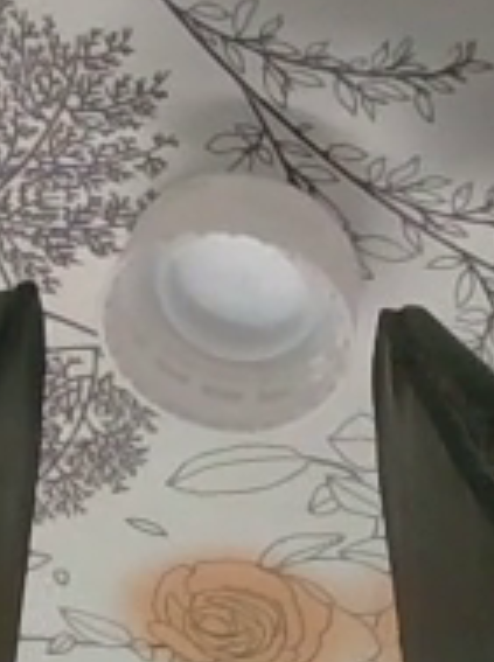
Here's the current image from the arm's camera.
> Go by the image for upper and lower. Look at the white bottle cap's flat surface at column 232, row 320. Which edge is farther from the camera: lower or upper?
lower
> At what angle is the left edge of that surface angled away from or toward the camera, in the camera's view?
4° away
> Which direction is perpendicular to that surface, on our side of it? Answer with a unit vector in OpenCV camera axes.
[-0.05, 0.26, -0.96]
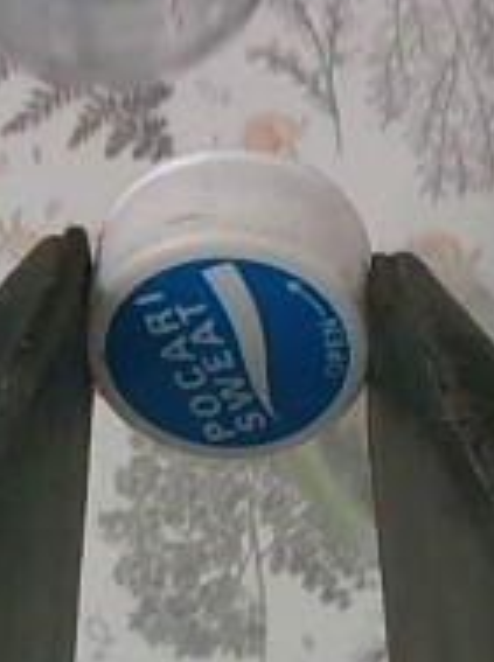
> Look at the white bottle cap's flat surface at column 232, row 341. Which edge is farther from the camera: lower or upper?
lower
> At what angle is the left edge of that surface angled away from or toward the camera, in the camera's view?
1° away
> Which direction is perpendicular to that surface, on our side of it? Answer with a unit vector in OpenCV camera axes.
[-0.01, 0.61, -0.79]
